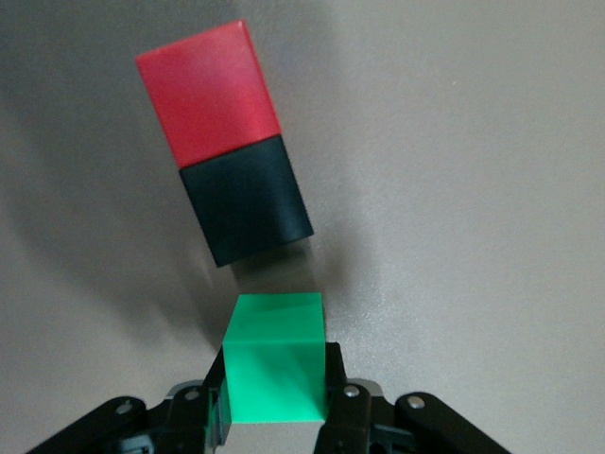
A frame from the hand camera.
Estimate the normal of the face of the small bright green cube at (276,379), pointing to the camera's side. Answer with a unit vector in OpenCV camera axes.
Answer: x=-0.03, y=0.17, z=-0.99
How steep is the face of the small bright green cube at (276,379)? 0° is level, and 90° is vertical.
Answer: 5°
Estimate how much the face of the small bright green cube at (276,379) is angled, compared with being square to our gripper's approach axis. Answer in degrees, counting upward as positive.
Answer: -3
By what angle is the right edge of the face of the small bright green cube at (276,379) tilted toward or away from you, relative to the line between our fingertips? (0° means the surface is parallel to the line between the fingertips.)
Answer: Toward by 2°
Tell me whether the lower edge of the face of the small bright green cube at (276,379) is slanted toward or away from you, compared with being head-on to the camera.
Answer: Away
